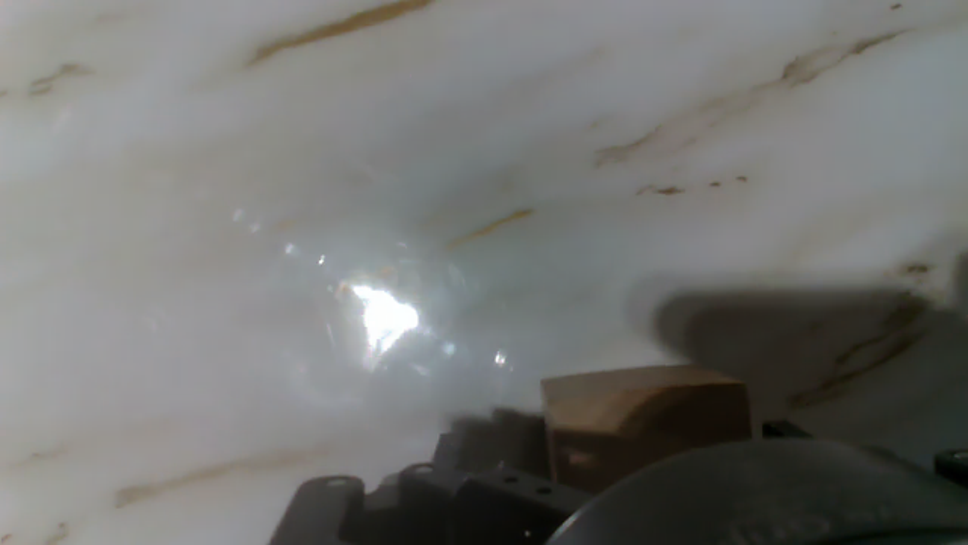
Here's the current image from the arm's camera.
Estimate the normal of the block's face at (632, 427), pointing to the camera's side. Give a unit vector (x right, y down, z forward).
(0.15, -0.24, -0.96)

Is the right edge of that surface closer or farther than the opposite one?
farther

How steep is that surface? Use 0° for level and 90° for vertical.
15 degrees

